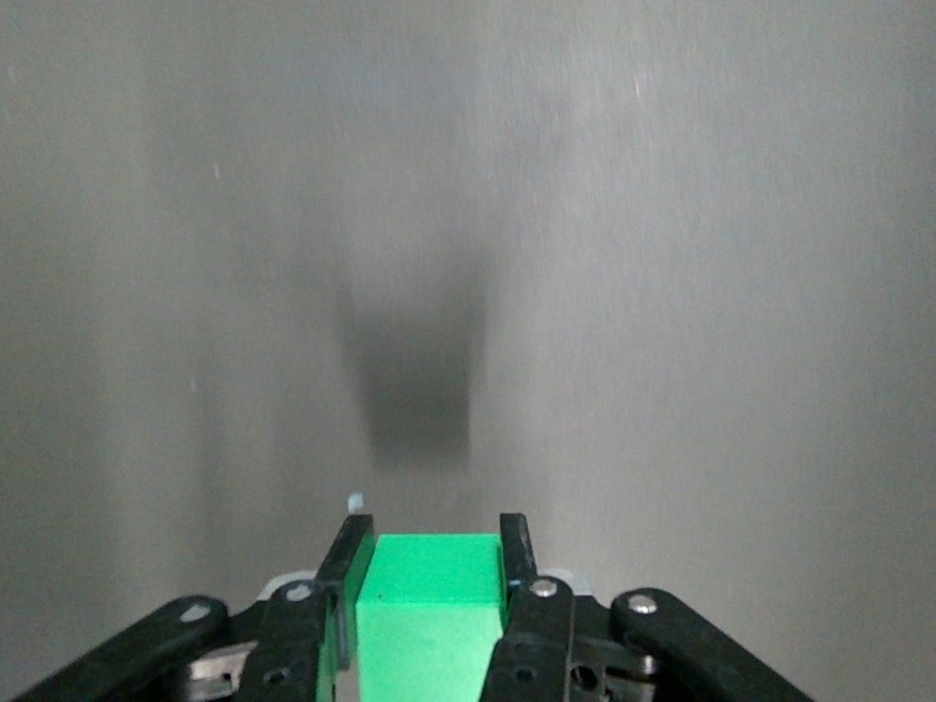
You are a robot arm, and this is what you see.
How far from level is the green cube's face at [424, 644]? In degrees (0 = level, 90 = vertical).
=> 3 degrees
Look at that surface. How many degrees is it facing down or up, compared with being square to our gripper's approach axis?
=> 5 degrees down
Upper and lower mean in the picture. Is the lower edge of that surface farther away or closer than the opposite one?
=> Farther away
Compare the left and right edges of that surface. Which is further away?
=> Left
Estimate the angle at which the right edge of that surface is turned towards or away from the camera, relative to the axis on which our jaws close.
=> 4 degrees towards
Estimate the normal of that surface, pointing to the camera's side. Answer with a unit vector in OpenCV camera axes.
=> (-0.07, 0.17, -0.98)
